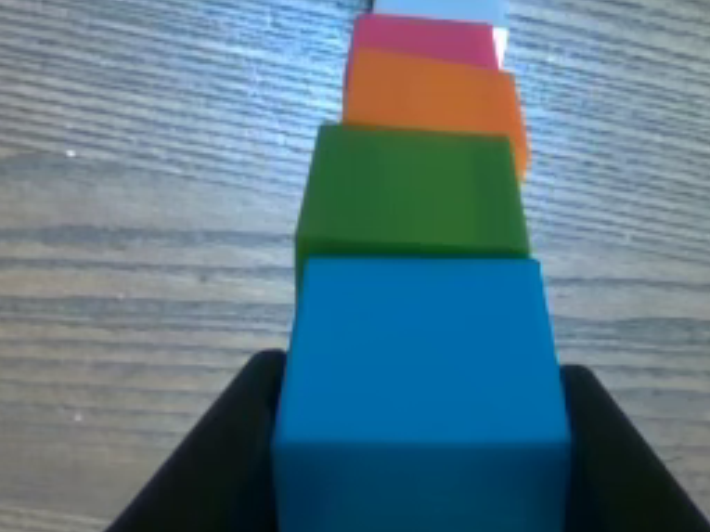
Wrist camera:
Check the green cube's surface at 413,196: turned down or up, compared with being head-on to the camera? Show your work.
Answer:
Normal (right, down, forward): (-0.01, -0.76, -0.64)
Result: Up
